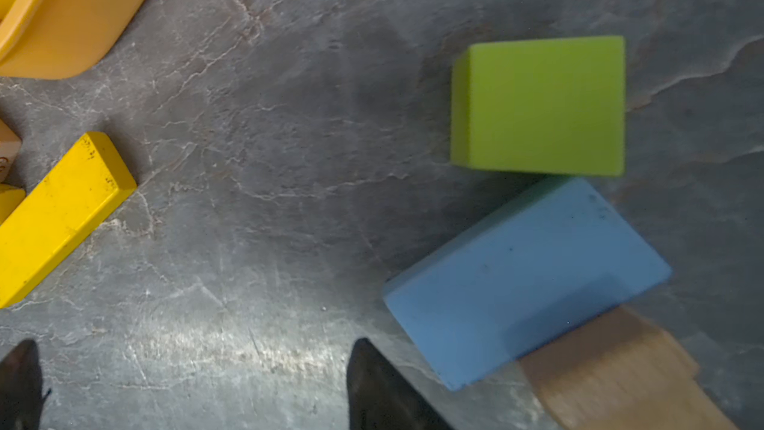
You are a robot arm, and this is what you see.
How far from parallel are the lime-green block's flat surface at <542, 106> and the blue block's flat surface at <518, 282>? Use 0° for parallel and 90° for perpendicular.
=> 0 degrees.
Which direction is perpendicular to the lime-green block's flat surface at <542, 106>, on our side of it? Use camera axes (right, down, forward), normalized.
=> x=0.01, y=0.14, z=-0.99
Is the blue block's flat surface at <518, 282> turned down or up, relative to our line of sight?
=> Down.
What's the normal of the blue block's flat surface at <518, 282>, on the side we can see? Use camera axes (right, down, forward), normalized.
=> x=0.01, y=0.14, z=-0.99
